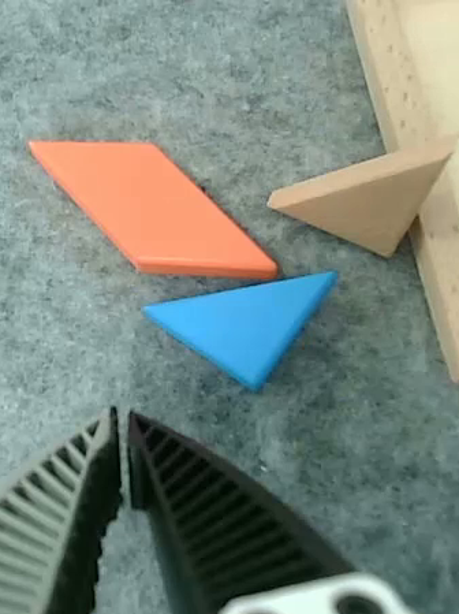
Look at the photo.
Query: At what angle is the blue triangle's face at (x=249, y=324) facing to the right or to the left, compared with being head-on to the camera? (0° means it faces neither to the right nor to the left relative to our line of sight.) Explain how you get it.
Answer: Normal (right, down, forward): (0.00, -0.31, -0.95)
Result: 2 deg to the right.
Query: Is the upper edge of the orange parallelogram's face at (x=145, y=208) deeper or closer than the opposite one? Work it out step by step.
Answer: Normal (right, down, forward): (0.01, -0.31, -0.95)
Result: Deeper.
